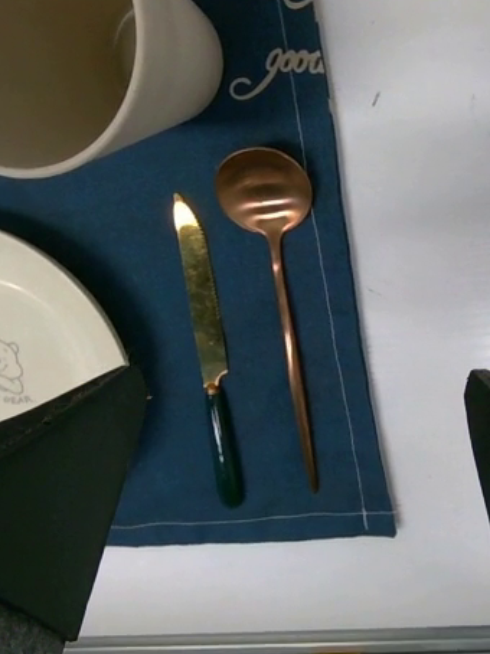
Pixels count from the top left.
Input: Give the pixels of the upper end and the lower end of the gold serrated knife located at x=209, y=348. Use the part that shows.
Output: x=186, y=193 and x=234, y=506
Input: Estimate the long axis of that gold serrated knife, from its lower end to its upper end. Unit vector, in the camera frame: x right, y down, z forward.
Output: (-0.12, -0.94, -0.31)
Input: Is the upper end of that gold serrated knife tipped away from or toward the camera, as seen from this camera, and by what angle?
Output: toward by 21 degrees
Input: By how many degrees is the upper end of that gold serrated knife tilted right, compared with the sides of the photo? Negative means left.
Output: -9
